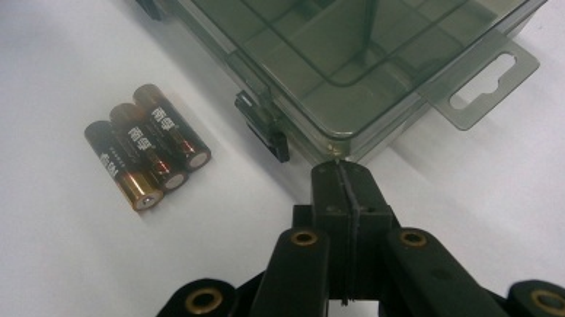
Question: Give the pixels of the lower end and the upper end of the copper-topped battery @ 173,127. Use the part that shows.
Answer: 204,164 and 140,87

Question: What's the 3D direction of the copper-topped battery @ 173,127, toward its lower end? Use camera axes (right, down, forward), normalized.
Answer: x=0.64, y=0.69, z=-0.35

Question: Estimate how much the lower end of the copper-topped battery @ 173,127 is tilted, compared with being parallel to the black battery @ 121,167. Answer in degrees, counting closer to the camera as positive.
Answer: 0

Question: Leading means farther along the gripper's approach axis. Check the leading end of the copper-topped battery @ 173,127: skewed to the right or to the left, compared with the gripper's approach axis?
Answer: Left.

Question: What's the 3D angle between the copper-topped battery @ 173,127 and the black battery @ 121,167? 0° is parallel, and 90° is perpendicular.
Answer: 2°.

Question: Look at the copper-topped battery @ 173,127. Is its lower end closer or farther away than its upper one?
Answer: Closer.

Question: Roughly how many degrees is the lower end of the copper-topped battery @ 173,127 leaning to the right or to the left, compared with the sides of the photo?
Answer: 39° right.

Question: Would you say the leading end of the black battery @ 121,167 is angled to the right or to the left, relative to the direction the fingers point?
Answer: Left.

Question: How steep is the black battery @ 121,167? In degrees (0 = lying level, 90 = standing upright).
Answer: 2°.

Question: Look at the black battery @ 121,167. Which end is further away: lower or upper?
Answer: Upper.

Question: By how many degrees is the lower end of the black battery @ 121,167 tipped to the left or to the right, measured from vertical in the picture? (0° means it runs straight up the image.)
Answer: 38° right.

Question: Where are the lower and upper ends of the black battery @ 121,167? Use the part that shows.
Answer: 151,206 and 89,125

